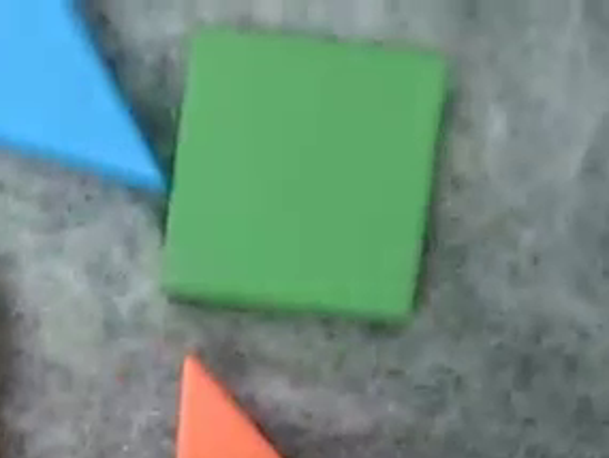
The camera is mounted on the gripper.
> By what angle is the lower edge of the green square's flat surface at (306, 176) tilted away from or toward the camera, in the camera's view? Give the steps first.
Normal (right, down, forward): (0.11, -0.16, -0.98)
Result: toward by 12°
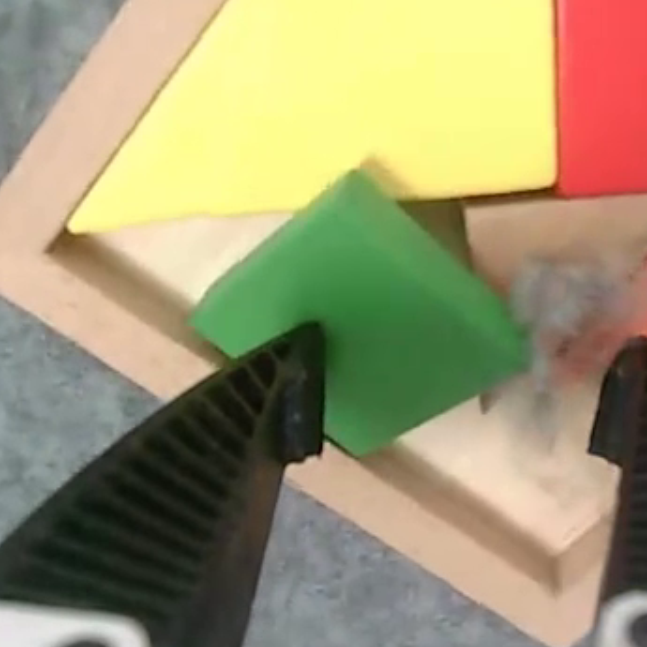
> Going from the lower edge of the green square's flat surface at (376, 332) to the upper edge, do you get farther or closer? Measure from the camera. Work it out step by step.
Normal (right, down, forward): (-0.22, 0.62, -0.75)
Result: closer
